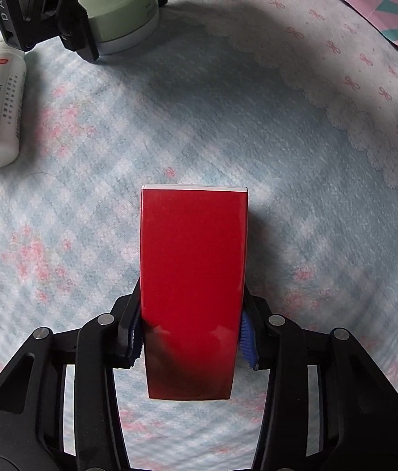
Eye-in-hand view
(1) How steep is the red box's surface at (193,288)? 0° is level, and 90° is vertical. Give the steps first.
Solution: Normal (right, down, forward): [0.05, 0.06, -1.00]
Up: [0.01, 0.10, -1.00]
Result: 3 deg
